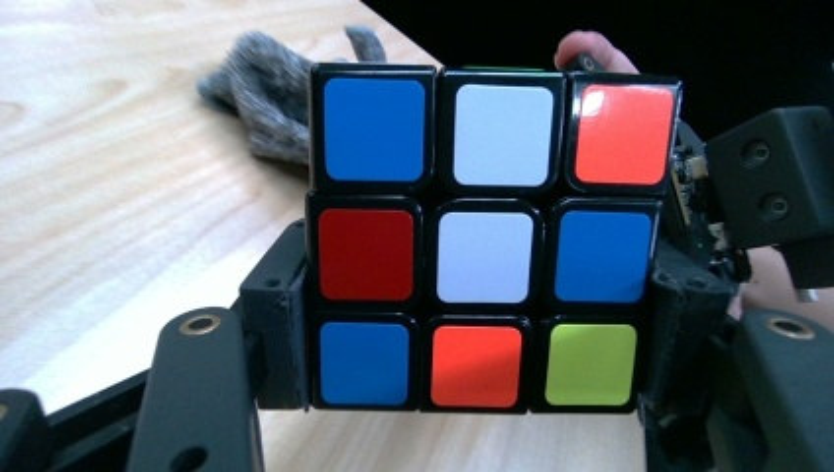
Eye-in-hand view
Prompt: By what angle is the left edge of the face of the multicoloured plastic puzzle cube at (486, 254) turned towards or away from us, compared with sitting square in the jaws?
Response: 2° away.

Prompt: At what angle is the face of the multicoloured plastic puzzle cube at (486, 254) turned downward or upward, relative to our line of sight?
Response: 15° down.

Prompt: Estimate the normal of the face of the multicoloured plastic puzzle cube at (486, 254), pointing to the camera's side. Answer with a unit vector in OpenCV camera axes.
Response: (-0.03, 0.21, -0.98)

